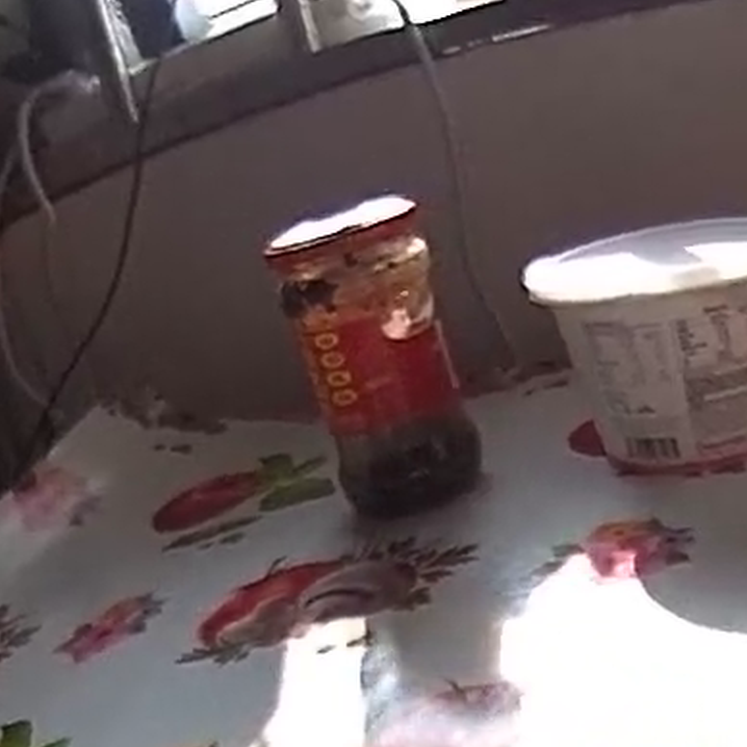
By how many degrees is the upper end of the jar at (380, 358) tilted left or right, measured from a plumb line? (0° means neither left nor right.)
1 degree right
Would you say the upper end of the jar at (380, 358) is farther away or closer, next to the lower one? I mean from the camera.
Closer
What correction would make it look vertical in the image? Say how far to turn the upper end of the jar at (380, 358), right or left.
Turn it 16 degrees right
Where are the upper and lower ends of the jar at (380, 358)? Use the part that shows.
(338, 209) and (424, 507)
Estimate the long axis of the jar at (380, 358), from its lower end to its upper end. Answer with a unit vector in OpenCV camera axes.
x=-0.29, y=-0.93, z=-0.24
